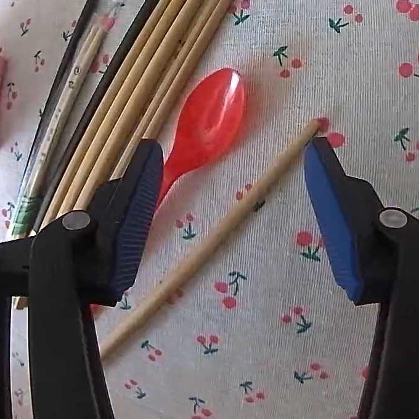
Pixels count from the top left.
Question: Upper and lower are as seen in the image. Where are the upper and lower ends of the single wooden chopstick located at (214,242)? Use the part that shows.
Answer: (321,115) and (98,356)

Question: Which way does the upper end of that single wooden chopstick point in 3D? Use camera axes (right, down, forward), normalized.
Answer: x=0.60, y=-0.72, z=-0.36

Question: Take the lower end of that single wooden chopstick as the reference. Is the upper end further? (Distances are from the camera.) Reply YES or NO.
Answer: NO

